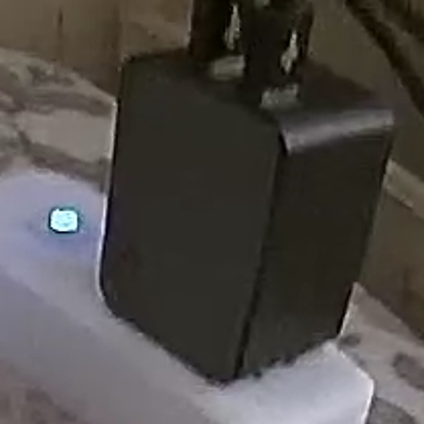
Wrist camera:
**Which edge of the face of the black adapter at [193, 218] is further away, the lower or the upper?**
lower

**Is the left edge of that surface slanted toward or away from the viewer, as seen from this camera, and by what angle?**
41° away

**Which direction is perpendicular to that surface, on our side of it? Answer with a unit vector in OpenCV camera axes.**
x=-0.62, y=0.26, z=-0.74

